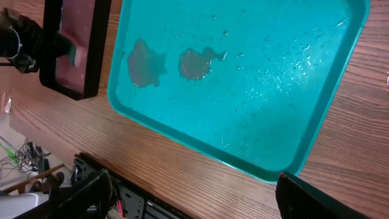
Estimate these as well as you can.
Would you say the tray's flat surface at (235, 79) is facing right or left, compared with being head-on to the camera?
left
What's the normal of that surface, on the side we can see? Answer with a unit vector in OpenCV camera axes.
(-0.44, 0.08, -0.90)
